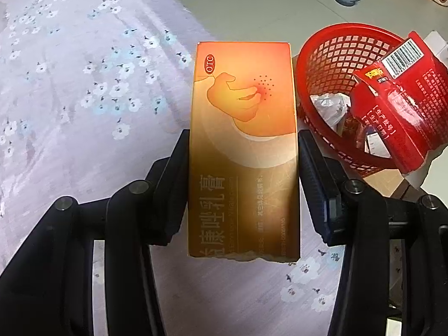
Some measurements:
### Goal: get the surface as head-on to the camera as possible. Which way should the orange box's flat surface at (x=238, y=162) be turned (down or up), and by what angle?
turn it down by 8 deg

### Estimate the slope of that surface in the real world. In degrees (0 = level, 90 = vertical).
13 deg

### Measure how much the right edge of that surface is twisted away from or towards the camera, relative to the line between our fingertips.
away by 3 deg

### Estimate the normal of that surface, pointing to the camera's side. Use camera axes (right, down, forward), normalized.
x=-0.02, y=-0.12, z=-0.99

